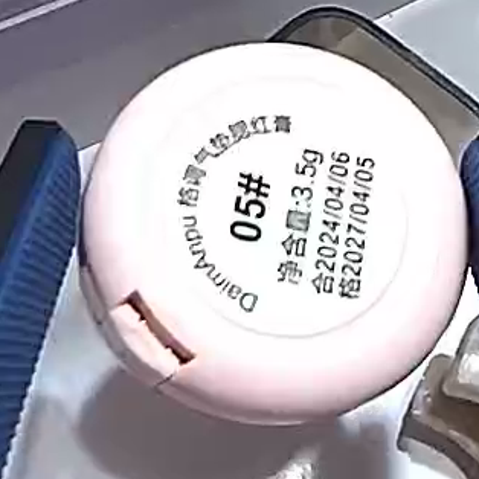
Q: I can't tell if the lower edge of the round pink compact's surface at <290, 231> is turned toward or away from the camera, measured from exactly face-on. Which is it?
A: Toward.
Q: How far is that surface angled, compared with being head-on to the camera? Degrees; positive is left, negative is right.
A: -12
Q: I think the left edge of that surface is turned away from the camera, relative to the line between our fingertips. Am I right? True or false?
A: False.
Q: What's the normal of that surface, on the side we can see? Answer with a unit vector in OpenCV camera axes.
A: [0.16, -0.26, -0.95]
